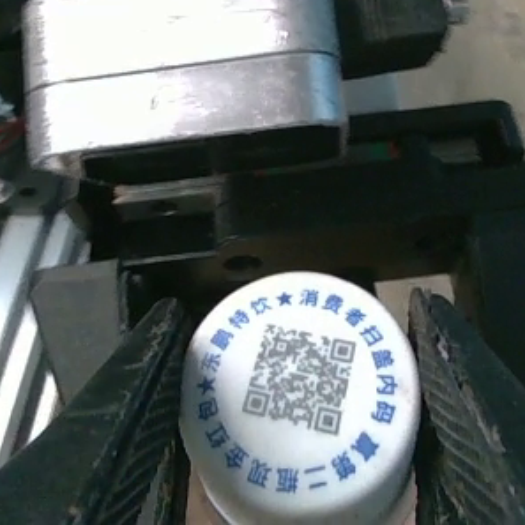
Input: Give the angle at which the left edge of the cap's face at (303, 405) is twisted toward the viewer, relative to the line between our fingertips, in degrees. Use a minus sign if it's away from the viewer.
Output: -3
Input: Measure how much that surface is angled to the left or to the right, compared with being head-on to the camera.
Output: to the left by 4°
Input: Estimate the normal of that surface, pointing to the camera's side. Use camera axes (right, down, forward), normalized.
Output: (-0.12, -0.28, -0.95)
